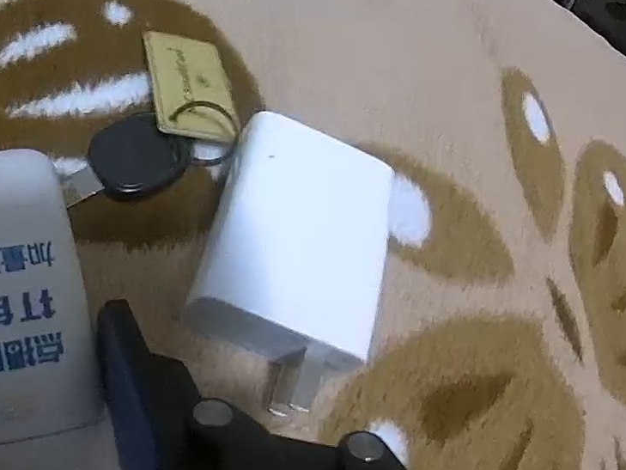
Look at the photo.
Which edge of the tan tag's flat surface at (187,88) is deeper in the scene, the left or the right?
The right edge
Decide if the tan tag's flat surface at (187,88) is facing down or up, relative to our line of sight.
Up
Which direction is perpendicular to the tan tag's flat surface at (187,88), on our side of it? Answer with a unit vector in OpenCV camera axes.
[0.50, -0.51, -0.70]
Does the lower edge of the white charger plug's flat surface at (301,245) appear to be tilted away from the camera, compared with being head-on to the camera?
No
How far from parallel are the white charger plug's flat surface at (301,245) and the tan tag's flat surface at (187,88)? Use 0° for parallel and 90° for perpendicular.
8 degrees
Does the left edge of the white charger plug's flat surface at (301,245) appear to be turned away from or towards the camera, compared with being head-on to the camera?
Towards the camera
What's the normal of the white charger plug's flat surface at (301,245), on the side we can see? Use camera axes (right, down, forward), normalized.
[0.44, -0.42, -0.79]
